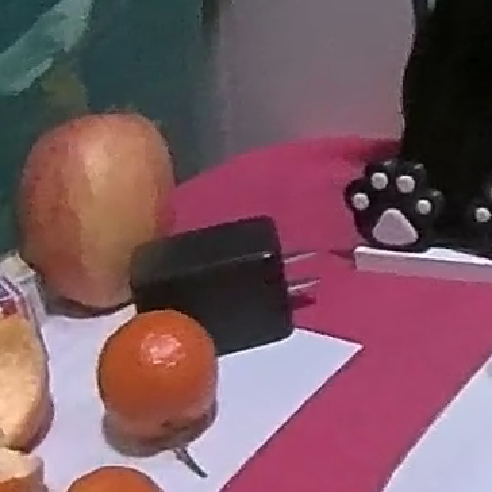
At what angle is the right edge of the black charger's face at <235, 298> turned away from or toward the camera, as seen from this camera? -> Away by 6 degrees
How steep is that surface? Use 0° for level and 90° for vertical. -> 87 degrees
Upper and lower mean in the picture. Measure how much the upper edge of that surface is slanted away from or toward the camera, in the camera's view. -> Toward by 22 degrees
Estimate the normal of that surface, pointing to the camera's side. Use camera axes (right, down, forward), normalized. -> [0.11, 0.32, -0.94]
